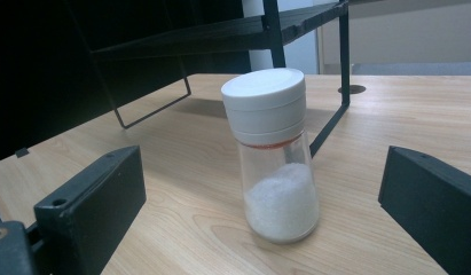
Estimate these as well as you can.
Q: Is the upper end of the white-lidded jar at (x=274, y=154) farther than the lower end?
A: No.
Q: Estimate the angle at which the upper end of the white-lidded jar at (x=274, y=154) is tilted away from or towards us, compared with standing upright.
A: 0°.
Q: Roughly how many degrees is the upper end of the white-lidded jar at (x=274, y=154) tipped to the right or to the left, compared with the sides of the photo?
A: 7° to the left.
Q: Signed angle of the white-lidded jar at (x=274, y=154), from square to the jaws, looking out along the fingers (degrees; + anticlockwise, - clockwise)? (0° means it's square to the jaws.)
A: 10
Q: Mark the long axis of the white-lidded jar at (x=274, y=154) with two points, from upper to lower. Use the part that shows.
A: (x=264, y=69) and (x=285, y=242)
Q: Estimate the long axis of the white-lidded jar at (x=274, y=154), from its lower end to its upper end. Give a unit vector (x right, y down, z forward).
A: x=-0.17, y=-0.87, z=-0.47
